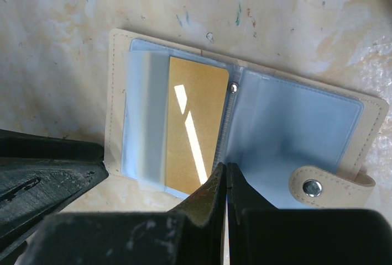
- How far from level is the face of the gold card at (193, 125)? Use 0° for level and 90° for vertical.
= 1 deg.
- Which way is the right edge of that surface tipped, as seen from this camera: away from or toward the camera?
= Toward.
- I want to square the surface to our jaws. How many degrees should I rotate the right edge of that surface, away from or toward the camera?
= Turn it away from the camera by 16 deg.
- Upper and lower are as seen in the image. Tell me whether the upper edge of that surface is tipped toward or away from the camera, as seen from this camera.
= Toward.
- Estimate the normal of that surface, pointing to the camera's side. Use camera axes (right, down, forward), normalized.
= (-0.41, 0.28, -0.87)
